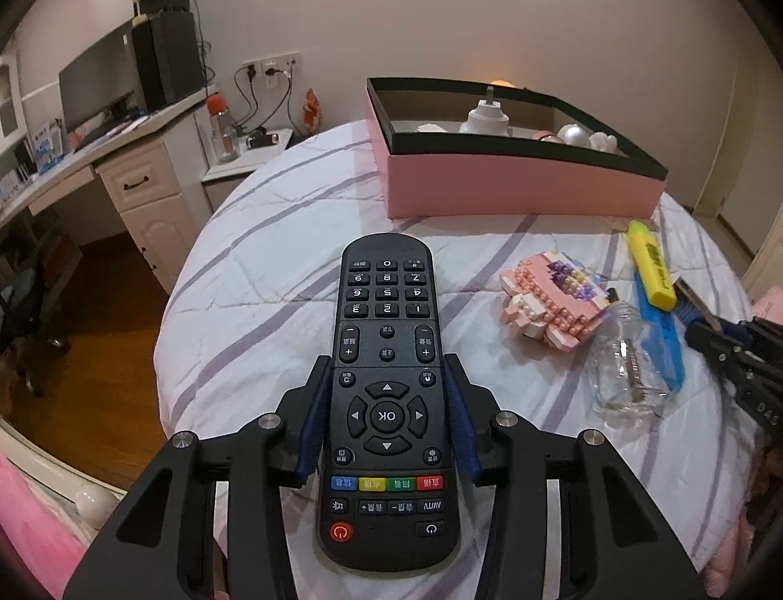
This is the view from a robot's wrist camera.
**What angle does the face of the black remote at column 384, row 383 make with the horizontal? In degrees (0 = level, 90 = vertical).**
1°

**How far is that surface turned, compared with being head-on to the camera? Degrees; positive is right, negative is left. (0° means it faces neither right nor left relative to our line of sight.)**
0

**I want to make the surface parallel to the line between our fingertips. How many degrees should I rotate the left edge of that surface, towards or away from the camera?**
turn it towards the camera by 1°

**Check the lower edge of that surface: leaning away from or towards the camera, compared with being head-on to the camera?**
towards the camera

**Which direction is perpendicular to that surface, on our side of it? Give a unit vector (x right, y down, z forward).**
x=0.02, y=-0.63, z=-0.78

